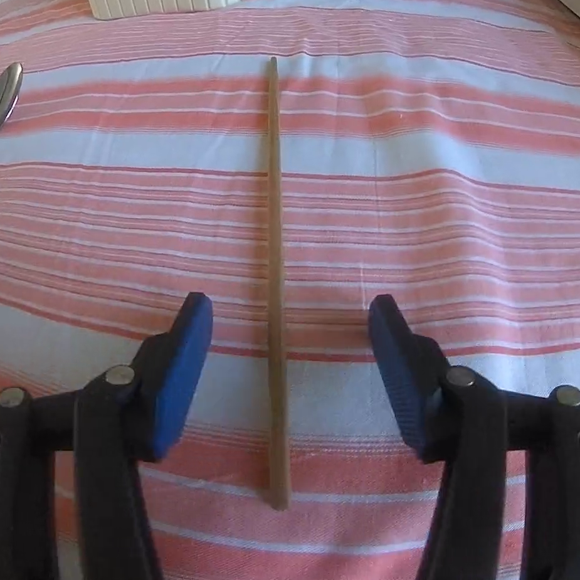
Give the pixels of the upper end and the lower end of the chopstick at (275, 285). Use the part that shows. (273, 57) and (281, 509)
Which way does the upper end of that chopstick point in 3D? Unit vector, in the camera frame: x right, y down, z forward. x=-0.04, y=-0.89, z=0.46
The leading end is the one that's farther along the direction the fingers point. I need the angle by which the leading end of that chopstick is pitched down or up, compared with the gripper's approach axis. 34 degrees up.
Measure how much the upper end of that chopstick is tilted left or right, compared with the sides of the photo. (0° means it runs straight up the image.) 1 degree left.
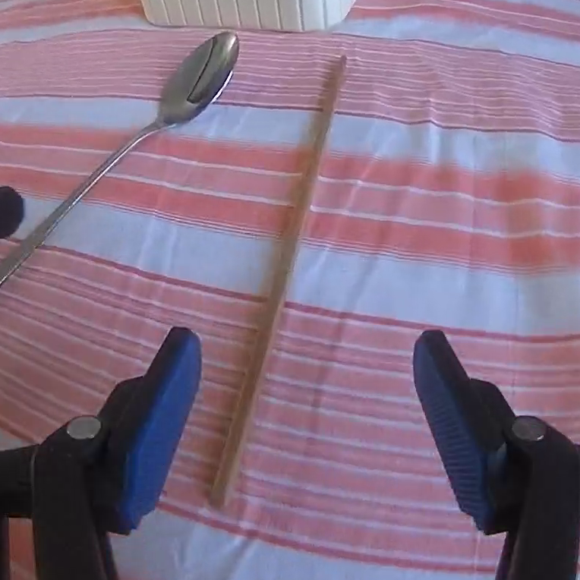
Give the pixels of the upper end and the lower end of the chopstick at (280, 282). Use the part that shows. (343, 55) and (218, 508)
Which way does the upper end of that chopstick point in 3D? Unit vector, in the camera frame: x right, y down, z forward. x=0.22, y=-0.85, z=0.47
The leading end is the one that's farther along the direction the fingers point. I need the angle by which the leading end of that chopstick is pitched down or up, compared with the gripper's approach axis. 36 degrees up.
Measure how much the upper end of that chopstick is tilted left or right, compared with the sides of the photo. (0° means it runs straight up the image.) 15 degrees right.
